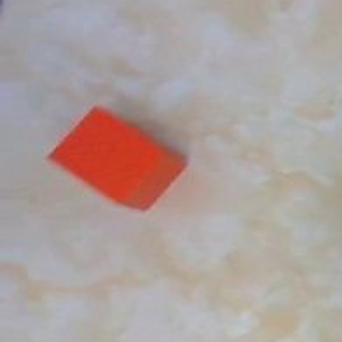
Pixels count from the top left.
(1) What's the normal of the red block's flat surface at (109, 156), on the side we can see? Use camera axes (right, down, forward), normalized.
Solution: (-0.30, -0.14, -0.94)
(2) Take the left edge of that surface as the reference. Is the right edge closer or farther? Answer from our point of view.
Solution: closer
